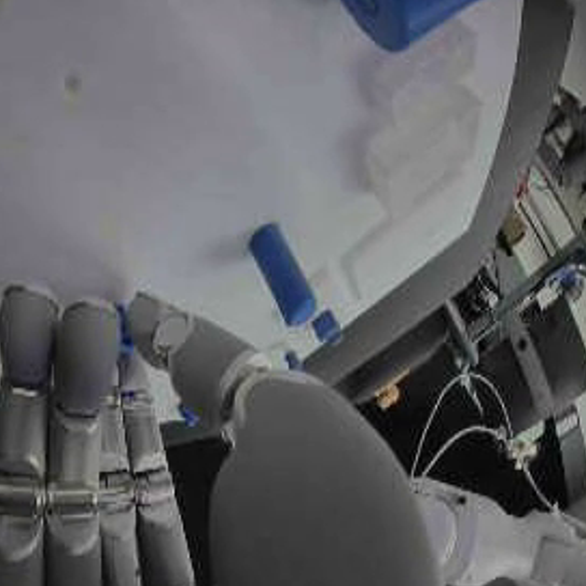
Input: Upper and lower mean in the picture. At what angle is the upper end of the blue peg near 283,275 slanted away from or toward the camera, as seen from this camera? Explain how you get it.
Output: Ends: upper 257,229; lower 308,322
Axis, lower to upper (right, down, forward): x=-0.50, y=-0.77, z=0.41
Result: Away by 28°.
